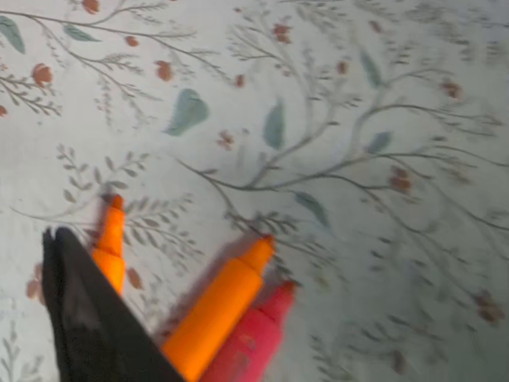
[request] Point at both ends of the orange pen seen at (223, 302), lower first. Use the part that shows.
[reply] (176, 370) and (270, 235)
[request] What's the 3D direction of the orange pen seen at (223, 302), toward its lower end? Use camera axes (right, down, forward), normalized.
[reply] [-0.48, 0.66, -0.58]
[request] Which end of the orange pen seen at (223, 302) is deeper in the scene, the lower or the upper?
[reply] the upper end
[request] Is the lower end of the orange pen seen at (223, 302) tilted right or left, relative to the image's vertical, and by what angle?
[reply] 35° left
